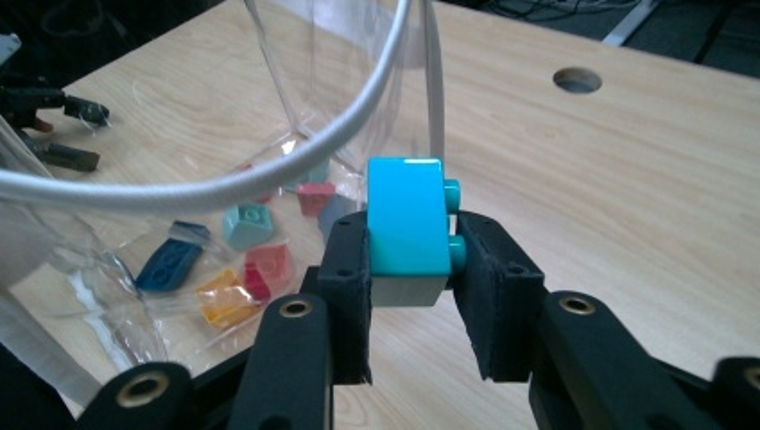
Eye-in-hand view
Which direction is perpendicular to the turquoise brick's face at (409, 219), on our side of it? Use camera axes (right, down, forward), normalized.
x=-0.01, y=-0.49, z=-0.87
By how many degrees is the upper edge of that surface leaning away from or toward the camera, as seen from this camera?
29° away from the camera
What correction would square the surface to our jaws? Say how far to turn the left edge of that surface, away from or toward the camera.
turn it 1° toward the camera
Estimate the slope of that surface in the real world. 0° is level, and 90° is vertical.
10°
